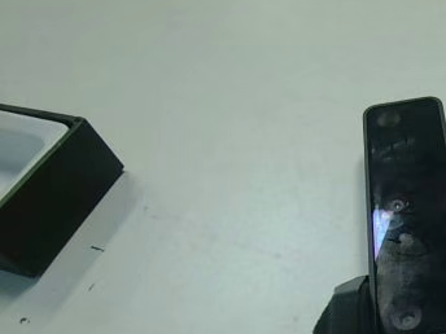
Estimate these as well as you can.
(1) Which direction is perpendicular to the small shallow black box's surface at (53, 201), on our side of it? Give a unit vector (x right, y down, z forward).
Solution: [0.79, 0.07, -0.61]
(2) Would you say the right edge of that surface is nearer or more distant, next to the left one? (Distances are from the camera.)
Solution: more distant
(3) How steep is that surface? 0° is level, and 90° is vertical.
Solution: 87 deg
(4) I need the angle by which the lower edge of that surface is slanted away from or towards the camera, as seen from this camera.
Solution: away from the camera by 6 deg
